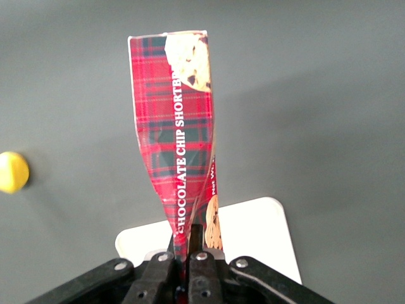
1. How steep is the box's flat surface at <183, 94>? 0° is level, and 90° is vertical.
12 deg
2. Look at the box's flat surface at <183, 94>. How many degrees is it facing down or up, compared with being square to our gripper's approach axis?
0 deg
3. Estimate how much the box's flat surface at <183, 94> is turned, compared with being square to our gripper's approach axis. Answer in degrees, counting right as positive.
5
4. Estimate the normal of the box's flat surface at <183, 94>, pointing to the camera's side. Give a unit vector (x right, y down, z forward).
(0.08, 0.15, -0.99)
